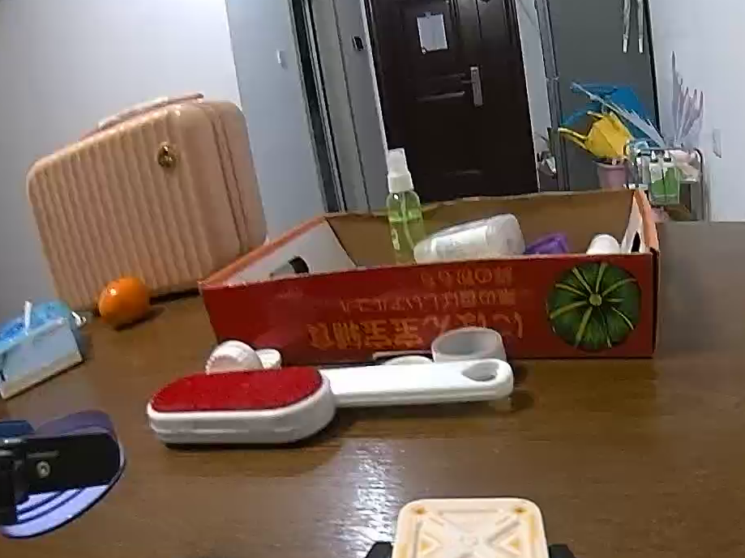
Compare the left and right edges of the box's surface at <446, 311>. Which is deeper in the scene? the left edge
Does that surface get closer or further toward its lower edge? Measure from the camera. further
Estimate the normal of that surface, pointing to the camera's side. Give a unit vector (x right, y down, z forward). [-0.35, 0.36, -0.87]
